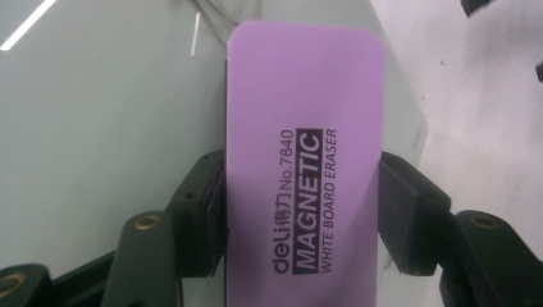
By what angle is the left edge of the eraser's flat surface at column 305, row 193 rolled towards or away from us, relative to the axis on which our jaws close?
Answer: towards us by 7 degrees
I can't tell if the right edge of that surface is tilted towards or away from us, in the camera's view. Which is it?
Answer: away from us
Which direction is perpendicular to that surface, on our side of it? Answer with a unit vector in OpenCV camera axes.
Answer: x=0.12, y=0.00, z=-0.99
